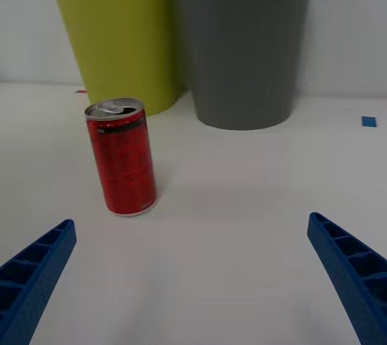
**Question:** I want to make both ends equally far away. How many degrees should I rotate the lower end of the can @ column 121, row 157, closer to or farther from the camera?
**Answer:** turn it closer to the camera by 26°

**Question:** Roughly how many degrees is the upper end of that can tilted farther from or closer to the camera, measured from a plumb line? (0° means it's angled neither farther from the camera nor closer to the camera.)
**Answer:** farther from the camera by 2°

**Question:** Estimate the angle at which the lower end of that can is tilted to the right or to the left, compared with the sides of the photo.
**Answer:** to the right by 12°

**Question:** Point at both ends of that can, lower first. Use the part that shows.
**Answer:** column 134, row 214 and column 109, row 99

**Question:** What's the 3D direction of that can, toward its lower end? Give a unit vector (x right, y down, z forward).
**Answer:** x=0.10, y=0.86, z=0.50

